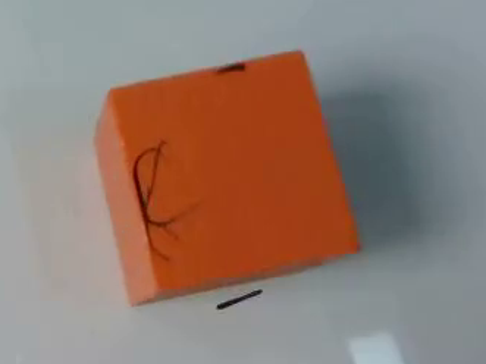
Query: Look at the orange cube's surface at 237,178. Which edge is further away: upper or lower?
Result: upper
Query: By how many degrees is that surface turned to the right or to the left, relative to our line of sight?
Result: right by 14 degrees
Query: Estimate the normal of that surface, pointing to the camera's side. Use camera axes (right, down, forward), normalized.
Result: x=0.24, y=-0.19, z=-0.95
